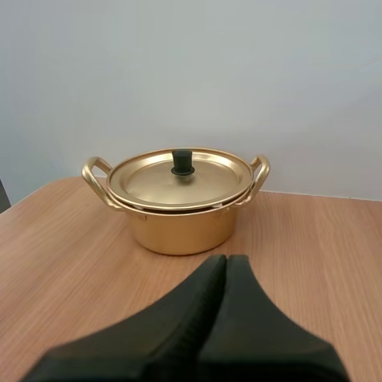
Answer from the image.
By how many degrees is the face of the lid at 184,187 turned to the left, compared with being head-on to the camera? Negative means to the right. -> 6
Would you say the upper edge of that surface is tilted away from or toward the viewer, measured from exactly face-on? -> away from the viewer
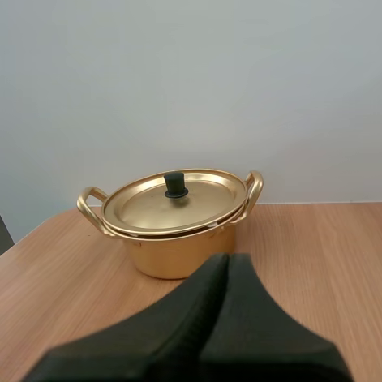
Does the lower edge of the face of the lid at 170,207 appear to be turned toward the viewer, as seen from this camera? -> yes
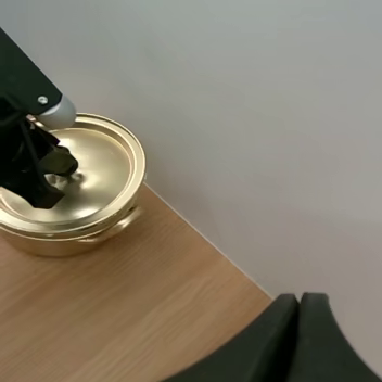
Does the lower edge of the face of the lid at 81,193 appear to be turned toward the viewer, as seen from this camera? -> yes
